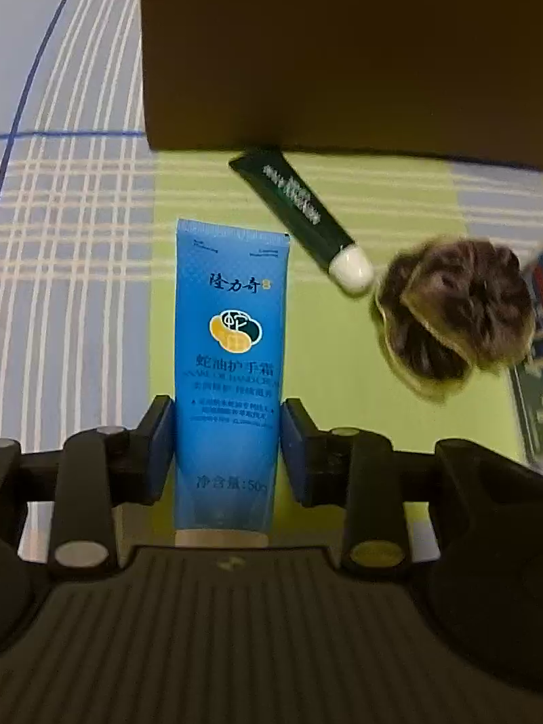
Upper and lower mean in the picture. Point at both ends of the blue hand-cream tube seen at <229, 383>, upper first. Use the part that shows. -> <236, 221> and <223, 545>
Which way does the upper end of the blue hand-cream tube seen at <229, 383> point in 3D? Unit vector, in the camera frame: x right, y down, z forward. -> x=0.04, y=-0.99, z=-0.16
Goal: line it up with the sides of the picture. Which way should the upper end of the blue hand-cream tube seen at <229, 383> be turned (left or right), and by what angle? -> Turn it 2 deg left.
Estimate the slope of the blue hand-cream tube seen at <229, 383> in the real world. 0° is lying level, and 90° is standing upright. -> 26 deg.
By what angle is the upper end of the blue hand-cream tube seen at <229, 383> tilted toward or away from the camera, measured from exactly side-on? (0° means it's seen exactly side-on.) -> 13 deg toward.
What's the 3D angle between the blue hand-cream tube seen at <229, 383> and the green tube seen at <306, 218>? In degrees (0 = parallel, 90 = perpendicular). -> 42 deg.
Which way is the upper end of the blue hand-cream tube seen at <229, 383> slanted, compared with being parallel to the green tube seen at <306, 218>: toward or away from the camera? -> Toward.
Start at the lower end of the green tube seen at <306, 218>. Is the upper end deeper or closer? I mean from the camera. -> Deeper.
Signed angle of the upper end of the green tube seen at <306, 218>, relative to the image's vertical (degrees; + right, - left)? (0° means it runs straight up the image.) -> -39
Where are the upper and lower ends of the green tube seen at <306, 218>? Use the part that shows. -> <246, 146> and <364, 291>
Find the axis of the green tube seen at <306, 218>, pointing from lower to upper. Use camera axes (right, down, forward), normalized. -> x=-0.55, y=-0.81, z=0.21
